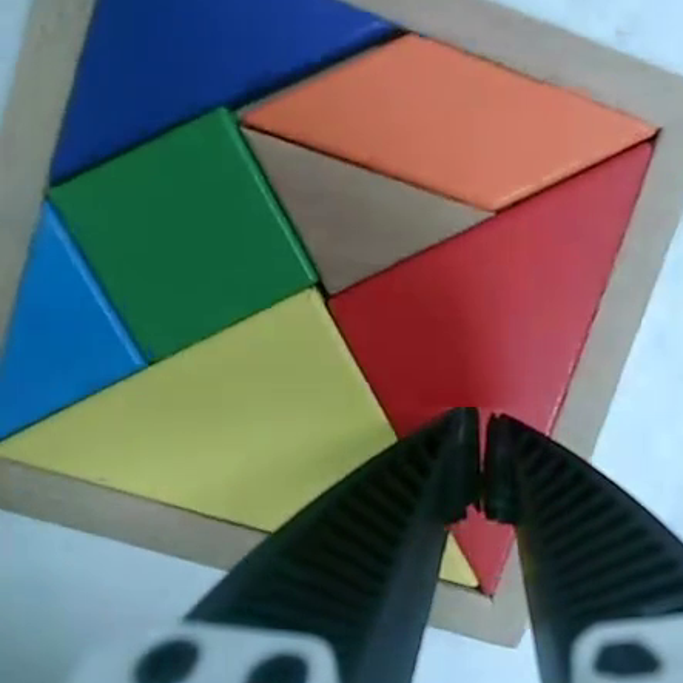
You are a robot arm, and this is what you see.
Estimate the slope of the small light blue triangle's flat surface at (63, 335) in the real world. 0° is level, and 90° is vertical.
5 deg.
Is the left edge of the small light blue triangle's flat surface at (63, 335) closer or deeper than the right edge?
Deeper.
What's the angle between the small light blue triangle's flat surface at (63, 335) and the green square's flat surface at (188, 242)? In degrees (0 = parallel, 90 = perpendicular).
2 deg.
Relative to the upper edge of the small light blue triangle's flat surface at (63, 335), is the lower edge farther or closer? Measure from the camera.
Farther.
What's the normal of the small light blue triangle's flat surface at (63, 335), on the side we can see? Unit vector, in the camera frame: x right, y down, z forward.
[-0.17, 0.20, -0.97]
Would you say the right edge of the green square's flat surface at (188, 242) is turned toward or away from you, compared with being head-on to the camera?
Toward me.
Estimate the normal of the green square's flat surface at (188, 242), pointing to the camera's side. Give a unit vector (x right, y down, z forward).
[-0.15, 0.21, -0.97]
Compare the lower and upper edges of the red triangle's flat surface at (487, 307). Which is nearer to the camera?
The upper edge.
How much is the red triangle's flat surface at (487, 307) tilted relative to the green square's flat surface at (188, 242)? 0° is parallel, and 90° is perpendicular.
1 deg.
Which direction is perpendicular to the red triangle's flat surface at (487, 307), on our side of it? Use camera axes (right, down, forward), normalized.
[-0.14, 0.21, -0.97]
